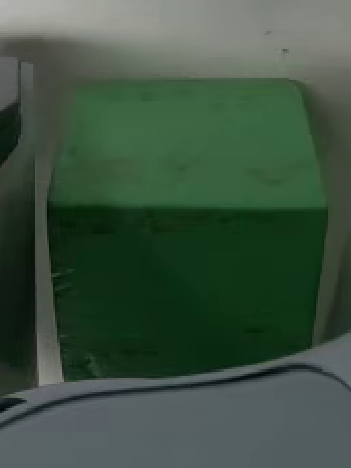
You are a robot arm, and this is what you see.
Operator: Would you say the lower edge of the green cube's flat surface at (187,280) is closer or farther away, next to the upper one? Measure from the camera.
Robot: Farther away.
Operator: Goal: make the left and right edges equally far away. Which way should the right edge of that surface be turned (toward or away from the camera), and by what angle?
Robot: Turn it 2 degrees toward the camera.
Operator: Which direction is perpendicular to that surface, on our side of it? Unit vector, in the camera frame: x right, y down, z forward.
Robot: x=0.03, y=0.55, z=-0.83
